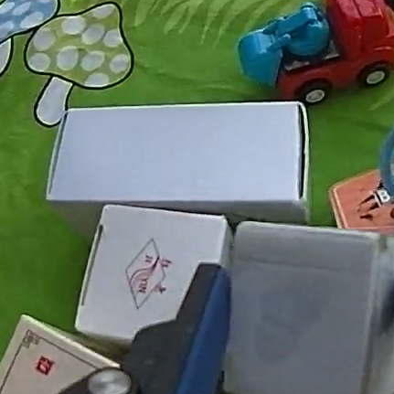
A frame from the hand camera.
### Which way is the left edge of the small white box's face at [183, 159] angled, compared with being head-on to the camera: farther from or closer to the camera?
farther

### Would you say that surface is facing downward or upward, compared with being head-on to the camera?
up

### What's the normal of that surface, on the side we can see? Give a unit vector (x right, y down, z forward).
(-0.21, -0.42, -0.88)

